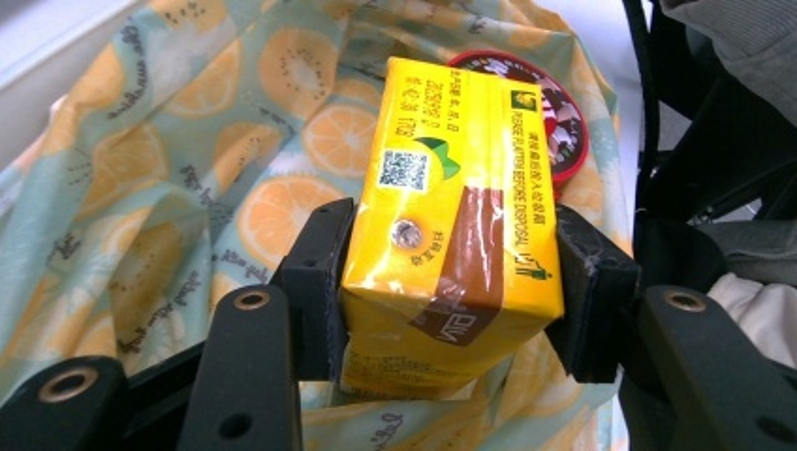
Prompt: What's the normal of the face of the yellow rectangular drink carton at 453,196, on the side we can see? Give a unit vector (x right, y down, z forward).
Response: [0.14, -0.49, -0.86]

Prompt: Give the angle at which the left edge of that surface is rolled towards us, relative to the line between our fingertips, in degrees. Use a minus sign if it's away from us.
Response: 8

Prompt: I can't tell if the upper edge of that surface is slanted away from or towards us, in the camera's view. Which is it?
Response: away

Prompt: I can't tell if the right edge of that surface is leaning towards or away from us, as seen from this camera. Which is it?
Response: away

